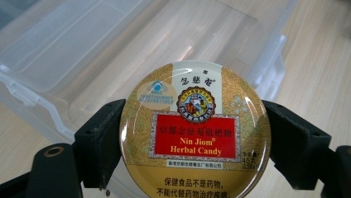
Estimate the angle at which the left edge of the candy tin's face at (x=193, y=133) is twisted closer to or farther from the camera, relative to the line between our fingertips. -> 0°
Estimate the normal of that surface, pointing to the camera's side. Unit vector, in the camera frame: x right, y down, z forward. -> (-0.01, -0.21, -0.98)
